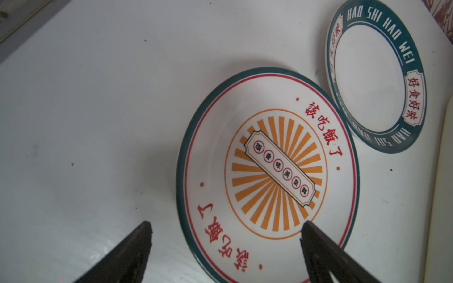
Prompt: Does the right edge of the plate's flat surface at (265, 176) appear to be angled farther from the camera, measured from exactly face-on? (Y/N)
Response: Y

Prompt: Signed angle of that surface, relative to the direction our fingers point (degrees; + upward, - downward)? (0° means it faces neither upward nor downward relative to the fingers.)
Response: 32

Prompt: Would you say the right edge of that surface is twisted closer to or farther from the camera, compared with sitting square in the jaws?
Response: Farther

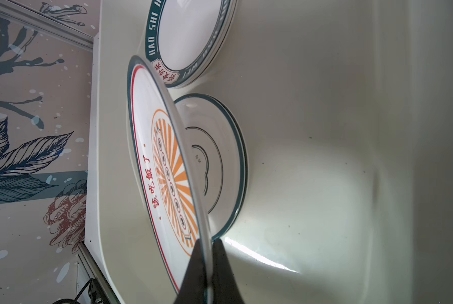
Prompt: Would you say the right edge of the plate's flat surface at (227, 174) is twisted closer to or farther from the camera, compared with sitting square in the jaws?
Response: Closer

